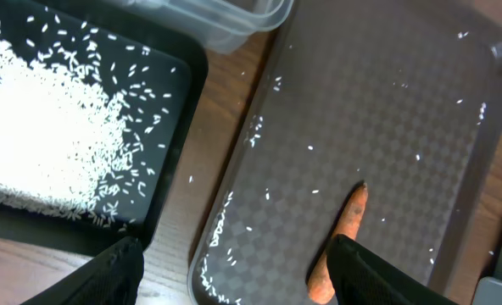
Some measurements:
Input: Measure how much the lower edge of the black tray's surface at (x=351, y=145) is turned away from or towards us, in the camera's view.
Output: Away by 1°
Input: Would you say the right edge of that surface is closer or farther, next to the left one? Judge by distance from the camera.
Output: Farther
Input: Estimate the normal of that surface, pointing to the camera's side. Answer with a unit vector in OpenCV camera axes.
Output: x=0.29, y=0.04, z=-0.96
